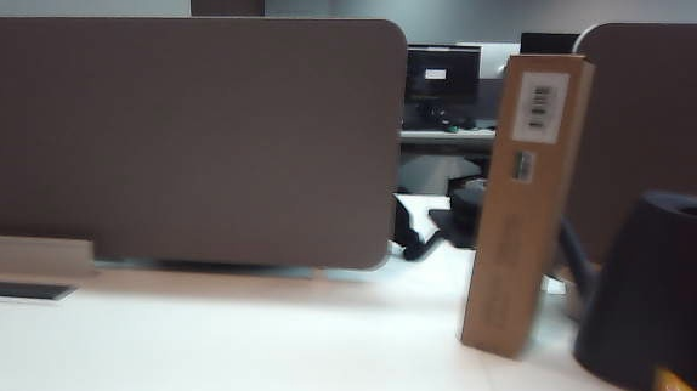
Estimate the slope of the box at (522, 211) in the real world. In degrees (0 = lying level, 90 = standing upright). 82 deg
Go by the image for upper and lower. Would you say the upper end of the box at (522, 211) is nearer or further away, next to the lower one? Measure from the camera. nearer
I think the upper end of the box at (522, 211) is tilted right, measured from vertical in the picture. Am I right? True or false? true
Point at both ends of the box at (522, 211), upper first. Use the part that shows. (557, 53) and (490, 352)
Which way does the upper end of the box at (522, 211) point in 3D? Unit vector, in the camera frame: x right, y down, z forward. x=0.07, y=-0.95, z=-0.29
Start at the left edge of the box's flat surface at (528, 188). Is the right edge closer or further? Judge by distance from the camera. closer
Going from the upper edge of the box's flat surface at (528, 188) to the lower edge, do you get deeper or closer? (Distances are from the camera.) deeper
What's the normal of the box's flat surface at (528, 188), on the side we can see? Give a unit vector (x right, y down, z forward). x=-0.50, y=0.22, z=-0.83
